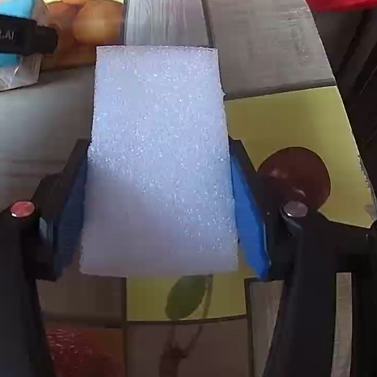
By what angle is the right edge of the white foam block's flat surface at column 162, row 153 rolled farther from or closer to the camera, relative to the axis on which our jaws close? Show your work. Normal (right, down, forward): [0.09, -0.23, -0.97]
Line between the fingertips: [1.00, -0.02, 0.09]
Result: 0 degrees
